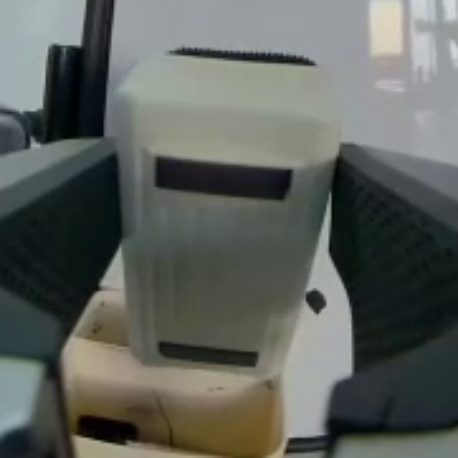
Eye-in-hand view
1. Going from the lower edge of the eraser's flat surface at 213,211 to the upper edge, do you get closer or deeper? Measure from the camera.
closer
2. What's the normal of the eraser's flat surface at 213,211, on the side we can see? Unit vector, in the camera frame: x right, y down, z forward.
[-0.04, 0.67, -0.74]
